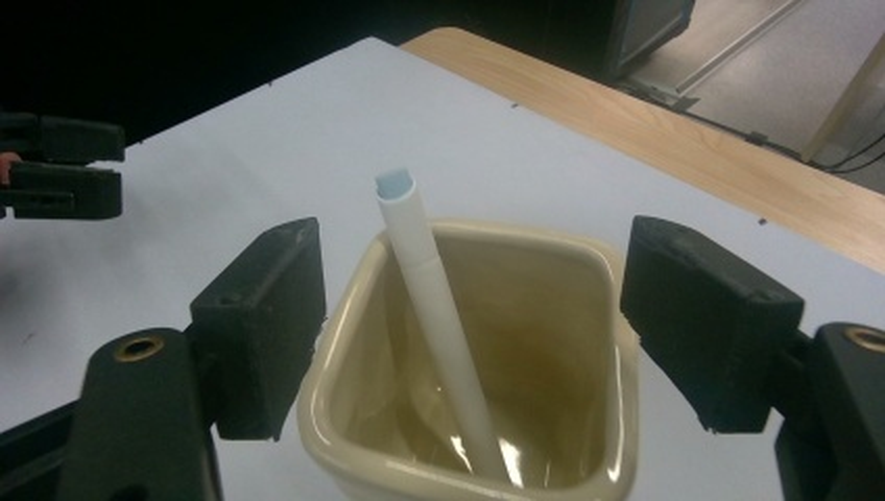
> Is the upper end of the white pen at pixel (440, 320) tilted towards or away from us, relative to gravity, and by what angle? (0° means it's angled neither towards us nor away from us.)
33 degrees away from us
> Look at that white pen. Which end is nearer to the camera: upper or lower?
The upper end
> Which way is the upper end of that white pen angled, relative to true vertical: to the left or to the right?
To the left
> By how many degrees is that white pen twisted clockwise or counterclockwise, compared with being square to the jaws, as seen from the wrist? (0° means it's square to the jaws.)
17 degrees counterclockwise
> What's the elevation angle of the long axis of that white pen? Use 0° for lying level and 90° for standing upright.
55 degrees
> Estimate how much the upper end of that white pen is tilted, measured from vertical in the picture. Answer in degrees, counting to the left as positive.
19
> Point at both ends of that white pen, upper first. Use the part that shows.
(390, 171) and (495, 485)
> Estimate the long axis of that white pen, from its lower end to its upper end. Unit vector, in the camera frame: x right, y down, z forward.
(-0.29, -0.91, -0.28)
